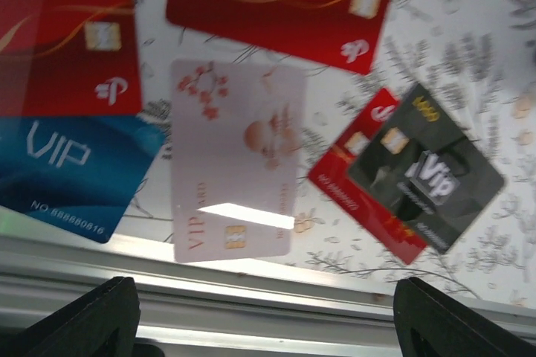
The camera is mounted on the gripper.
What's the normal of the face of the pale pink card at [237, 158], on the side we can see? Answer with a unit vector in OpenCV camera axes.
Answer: x=0.25, y=0.30, z=-0.92
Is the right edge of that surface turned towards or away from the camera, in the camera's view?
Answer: Away
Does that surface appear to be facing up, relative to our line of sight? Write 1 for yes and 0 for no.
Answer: 0
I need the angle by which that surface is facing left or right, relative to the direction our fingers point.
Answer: 15° right
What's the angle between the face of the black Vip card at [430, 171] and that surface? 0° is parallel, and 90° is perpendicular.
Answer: 1°
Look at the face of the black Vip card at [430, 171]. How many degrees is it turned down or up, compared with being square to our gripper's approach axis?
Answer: 7° up
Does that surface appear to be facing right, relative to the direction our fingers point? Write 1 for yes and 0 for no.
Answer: 1
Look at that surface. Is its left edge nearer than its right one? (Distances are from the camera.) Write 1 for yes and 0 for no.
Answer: 1
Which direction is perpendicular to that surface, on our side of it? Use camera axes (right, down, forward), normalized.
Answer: x=0.26, y=0.29, z=-0.92
